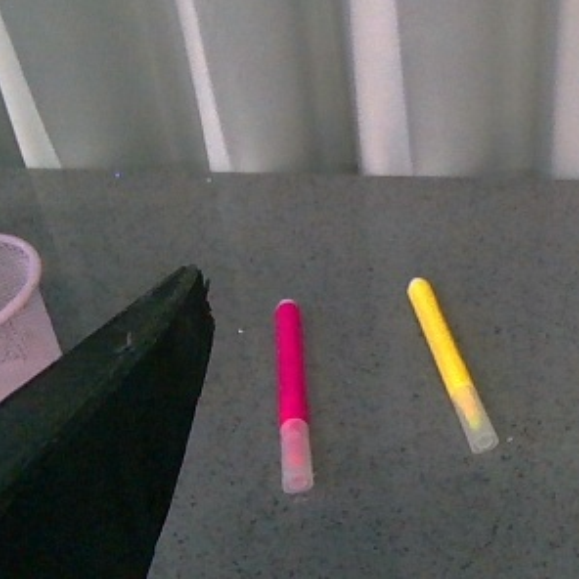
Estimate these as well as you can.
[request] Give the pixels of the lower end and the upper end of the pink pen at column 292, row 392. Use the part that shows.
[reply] column 298, row 492 and column 287, row 299
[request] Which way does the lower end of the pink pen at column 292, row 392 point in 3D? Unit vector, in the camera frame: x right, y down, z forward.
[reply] [0.05, 0.68, -0.73]
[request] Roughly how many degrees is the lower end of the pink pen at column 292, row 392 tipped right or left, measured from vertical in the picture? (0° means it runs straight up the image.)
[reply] 3 deg right
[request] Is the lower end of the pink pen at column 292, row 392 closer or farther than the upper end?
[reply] closer
